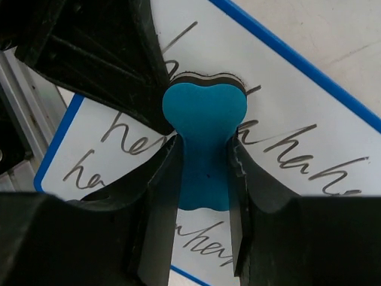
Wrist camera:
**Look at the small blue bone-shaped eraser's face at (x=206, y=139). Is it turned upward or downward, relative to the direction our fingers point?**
upward

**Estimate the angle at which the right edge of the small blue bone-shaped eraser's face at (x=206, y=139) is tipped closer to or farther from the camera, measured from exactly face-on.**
3 degrees closer to the camera

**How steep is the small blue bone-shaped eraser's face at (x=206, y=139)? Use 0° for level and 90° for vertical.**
33 degrees

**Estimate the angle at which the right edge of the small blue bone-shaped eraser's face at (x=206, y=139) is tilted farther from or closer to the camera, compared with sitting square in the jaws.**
0 degrees

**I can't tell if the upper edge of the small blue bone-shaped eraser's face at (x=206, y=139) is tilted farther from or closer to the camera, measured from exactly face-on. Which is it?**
closer to the camera

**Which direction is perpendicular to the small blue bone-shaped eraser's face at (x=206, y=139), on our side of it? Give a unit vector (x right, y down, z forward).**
x=-0.09, y=0.50, z=-0.86

